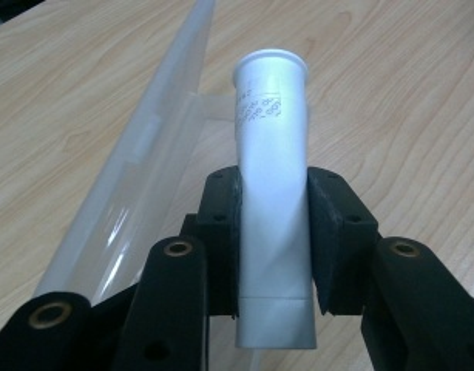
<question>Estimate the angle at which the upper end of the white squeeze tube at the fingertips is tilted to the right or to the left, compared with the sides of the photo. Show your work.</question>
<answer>Ends: upper (272, 49); lower (275, 348)
Result: 0 degrees</answer>
